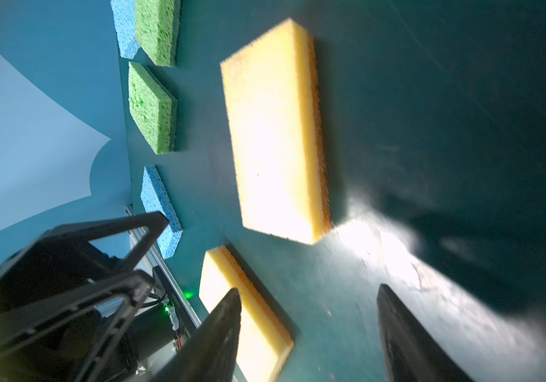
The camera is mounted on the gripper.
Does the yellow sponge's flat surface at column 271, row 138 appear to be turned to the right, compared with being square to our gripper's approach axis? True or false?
false

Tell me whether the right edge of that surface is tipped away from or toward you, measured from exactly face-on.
toward me

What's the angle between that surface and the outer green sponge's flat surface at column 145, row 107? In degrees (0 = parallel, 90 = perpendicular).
1 deg

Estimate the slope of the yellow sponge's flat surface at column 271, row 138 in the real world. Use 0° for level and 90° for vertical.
1 deg

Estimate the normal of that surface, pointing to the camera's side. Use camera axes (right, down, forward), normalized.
(-0.75, 0.21, -0.63)

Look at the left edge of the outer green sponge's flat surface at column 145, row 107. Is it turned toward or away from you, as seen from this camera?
away from me

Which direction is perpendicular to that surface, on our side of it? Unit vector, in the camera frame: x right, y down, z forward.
(-0.74, 0.19, -0.64)

